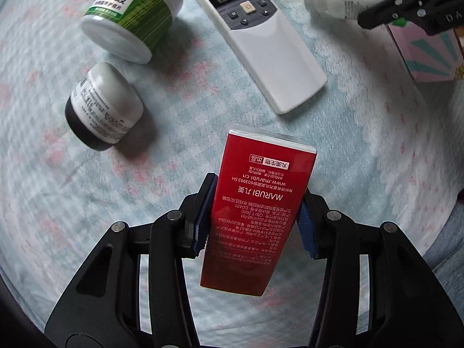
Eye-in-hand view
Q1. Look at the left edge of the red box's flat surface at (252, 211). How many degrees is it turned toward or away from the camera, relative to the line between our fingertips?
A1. 0 degrees

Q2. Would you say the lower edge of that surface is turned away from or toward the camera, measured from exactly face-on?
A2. Away

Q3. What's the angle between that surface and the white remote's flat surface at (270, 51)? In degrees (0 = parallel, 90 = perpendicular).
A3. 10 degrees

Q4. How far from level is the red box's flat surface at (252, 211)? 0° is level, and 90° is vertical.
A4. 13 degrees

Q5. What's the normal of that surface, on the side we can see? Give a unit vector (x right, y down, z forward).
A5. (-0.10, 0.28, -0.95)

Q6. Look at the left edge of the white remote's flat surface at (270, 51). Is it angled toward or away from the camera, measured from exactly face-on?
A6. Toward

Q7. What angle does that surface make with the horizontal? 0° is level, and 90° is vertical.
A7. 4 degrees

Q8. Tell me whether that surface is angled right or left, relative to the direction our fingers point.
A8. Right

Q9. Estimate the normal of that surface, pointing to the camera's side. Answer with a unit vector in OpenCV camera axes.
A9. (0.07, 0.27, -0.96)

